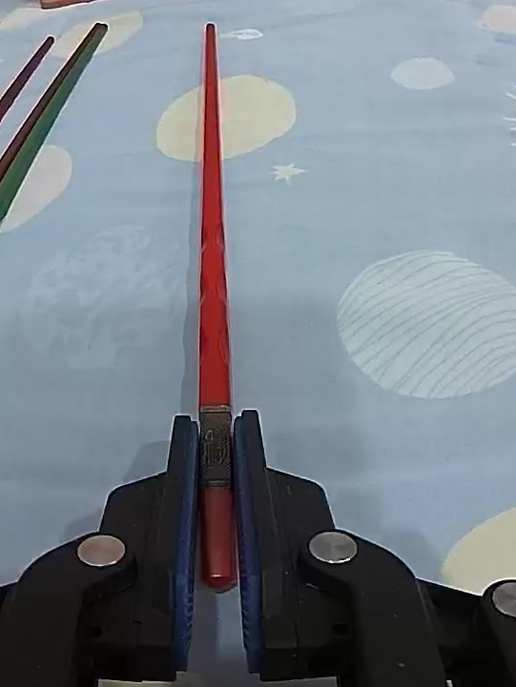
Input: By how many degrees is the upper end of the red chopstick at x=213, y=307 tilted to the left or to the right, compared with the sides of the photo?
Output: Left by 1°
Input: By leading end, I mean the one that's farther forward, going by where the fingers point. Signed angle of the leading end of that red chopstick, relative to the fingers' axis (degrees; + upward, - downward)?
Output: 34
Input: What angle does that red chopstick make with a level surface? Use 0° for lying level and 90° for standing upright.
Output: 1°
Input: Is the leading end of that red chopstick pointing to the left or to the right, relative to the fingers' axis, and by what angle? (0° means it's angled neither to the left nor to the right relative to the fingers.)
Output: Left by 1°
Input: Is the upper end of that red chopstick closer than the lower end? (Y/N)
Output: N
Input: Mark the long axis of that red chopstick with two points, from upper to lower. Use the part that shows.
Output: x=209, y=24 and x=218, y=590
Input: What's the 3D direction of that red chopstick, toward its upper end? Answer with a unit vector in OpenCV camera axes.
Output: x=-0.06, y=-0.81, z=0.59
